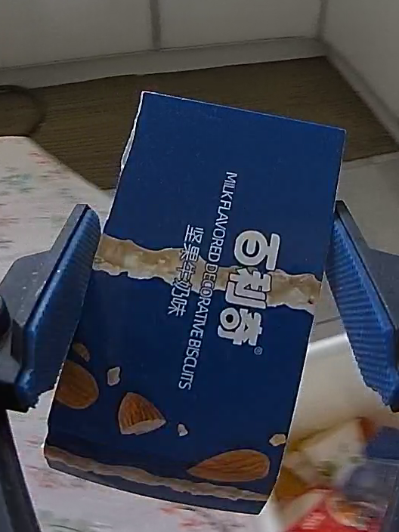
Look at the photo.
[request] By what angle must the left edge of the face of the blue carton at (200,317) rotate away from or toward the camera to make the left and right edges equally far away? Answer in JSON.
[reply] {"turn": "toward", "degrees": 1}
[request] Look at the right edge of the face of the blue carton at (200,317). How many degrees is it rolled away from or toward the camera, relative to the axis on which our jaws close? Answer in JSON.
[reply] {"direction": "none", "degrees": 0}
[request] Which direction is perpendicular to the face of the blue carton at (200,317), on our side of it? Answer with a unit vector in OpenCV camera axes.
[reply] [-0.01, -0.21, -0.98]
